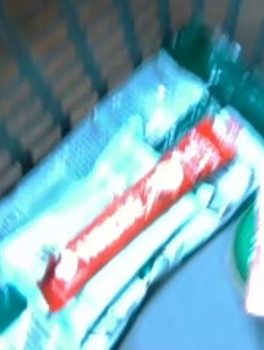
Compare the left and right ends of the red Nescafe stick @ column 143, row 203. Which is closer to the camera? Left.
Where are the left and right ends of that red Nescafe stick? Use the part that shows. column 38, row 296 and column 235, row 121
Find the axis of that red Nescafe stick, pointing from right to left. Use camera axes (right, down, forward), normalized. (-0.75, 0.63, -0.20)
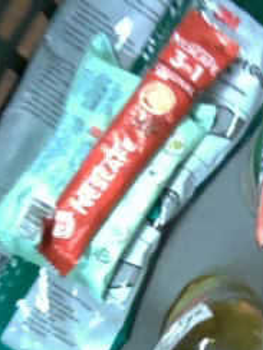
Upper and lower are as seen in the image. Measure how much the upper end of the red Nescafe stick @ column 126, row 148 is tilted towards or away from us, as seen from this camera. 8 degrees away.
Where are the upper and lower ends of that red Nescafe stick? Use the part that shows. column 217, row 26 and column 42, row 261
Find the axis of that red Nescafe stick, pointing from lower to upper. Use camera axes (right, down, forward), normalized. (0.60, -0.80, 0.08)
